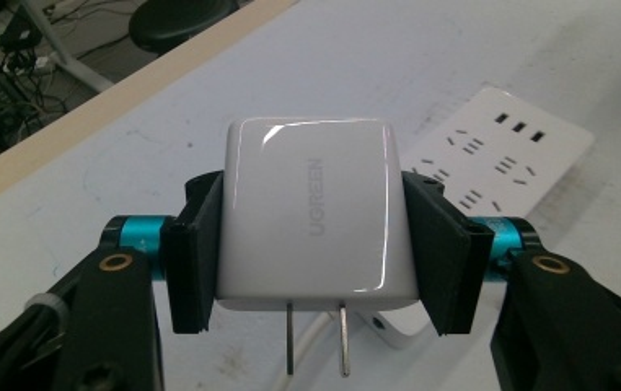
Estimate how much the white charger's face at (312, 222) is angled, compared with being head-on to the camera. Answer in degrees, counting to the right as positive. 0
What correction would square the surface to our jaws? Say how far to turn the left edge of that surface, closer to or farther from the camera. Turn it closer to the camera by 5°
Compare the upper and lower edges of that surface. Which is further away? Upper
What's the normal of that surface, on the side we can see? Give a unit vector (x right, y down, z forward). x=-0.01, y=-0.37, z=-0.93
